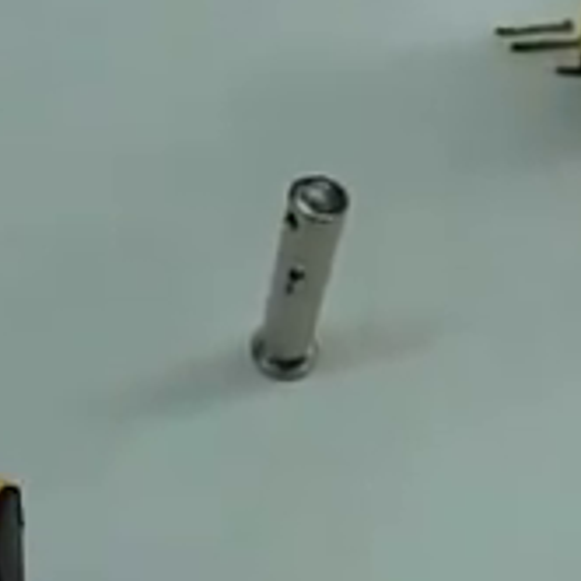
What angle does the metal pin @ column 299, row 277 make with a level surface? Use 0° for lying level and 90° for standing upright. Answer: 90°
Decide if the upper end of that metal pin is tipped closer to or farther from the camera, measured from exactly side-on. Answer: closer to the camera
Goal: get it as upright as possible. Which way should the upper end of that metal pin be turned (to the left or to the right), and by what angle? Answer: 0°
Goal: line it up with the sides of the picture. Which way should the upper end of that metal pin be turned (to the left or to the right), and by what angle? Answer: turn it 13° to the left
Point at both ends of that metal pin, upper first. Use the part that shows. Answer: column 322, row 176 and column 277, row 378
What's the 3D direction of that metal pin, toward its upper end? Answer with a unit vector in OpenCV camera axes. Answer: (0.13, -0.61, -0.78)
